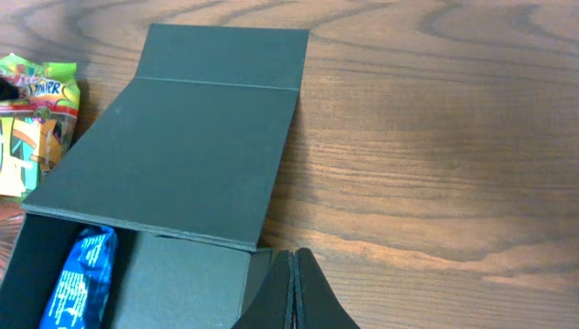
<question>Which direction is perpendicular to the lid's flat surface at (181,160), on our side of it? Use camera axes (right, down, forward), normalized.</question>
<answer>x=-0.04, y=-0.64, z=-0.77</answer>
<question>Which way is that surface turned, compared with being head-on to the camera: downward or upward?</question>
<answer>Up.</answer>
